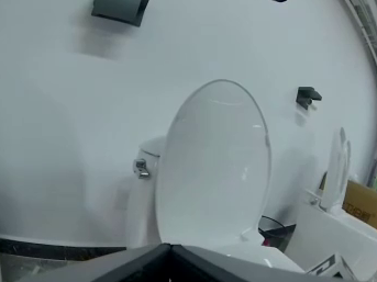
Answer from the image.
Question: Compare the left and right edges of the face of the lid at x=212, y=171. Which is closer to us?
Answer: Left.

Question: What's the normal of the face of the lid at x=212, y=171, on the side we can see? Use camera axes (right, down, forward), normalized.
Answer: [0.47, -0.02, -0.88]

